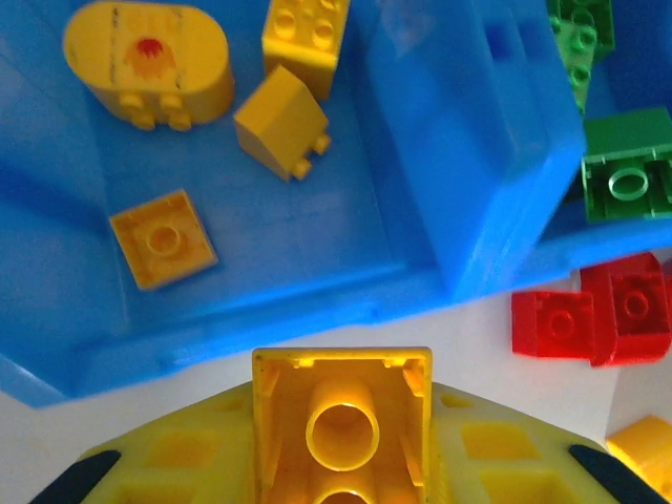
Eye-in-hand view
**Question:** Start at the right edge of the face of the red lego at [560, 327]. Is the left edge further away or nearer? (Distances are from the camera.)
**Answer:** nearer

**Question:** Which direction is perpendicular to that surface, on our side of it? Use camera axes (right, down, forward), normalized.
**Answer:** [0.17, -0.17, -0.97]

